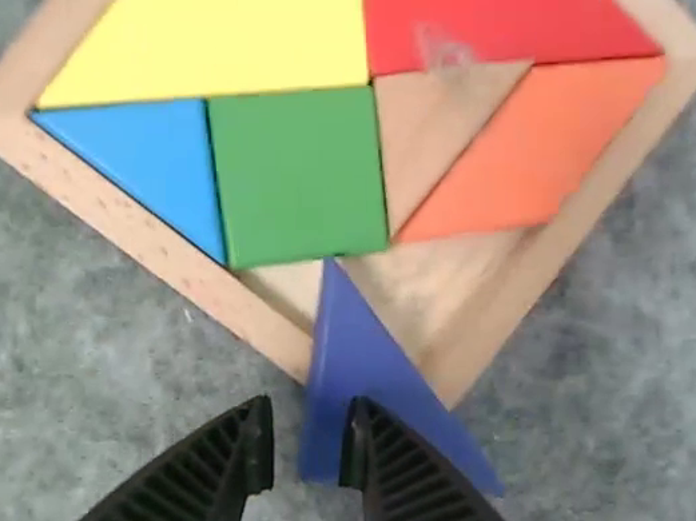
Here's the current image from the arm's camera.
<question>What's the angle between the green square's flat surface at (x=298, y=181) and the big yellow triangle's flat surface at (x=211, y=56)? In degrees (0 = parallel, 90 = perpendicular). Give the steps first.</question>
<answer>Normal (right, down, forward): [0.19, 0.02, -0.98]
Other normal: [0.18, -0.01, -0.98]
Result: 2°</answer>
